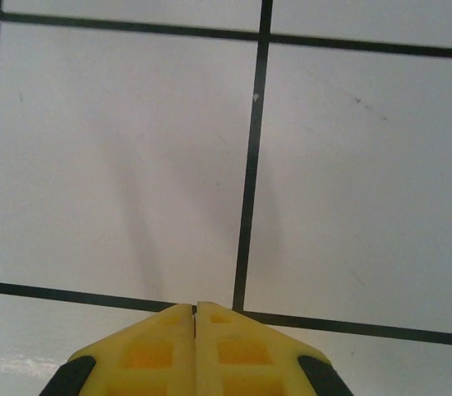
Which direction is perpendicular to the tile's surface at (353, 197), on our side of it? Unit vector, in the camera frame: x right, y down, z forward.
(0.08, -0.03, -1.00)

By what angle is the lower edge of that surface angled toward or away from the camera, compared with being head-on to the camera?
Toward the camera by 2°

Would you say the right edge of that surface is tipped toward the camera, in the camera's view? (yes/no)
No

